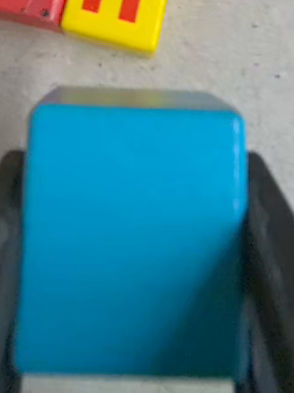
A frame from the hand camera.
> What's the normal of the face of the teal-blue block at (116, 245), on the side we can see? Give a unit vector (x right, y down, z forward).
[0.03, 0.28, -0.96]
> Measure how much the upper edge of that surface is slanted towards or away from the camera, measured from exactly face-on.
19° towards.
